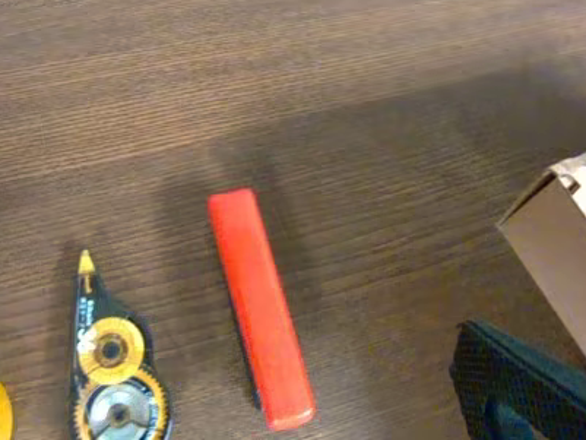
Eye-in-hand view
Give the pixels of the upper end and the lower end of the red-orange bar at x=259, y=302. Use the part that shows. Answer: x=229, y=190 and x=293, y=427
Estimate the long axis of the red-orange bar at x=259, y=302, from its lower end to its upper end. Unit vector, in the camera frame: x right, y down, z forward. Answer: x=-0.29, y=-0.92, z=0.27
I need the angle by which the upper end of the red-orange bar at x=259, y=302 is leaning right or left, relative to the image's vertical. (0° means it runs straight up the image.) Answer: left by 15 degrees
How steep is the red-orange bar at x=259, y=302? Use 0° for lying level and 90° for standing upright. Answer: 6 degrees
